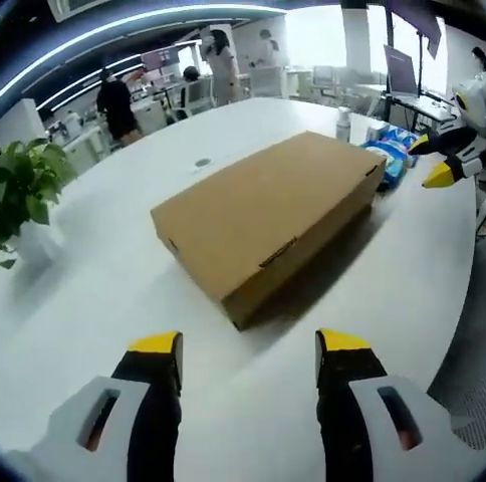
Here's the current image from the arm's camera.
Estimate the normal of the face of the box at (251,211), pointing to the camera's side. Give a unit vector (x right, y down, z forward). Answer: (-0.16, -0.64, -0.75)
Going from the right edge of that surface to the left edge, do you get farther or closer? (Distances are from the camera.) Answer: farther
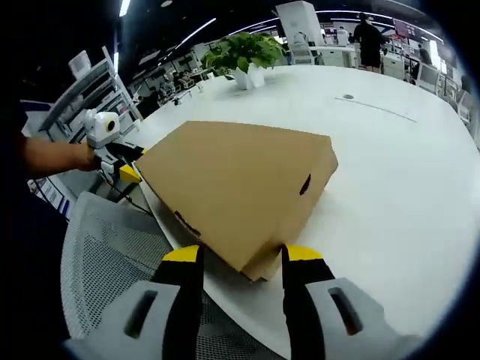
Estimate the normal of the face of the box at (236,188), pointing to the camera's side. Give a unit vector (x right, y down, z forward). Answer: (-0.32, -0.64, -0.70)
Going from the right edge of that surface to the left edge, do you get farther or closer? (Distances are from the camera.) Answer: farther
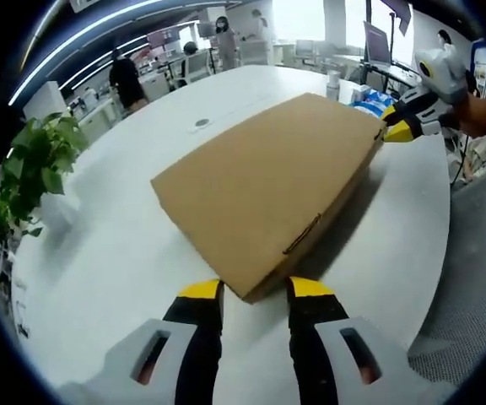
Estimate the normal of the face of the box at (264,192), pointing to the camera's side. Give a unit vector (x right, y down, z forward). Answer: (-0.14, -0.57, -0.81)
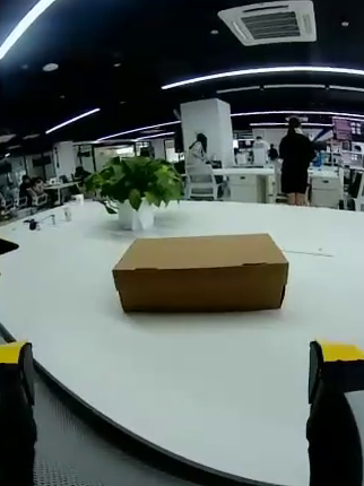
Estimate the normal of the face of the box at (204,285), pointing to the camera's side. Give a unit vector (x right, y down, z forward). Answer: (-0.10, 0.37, -0.92)
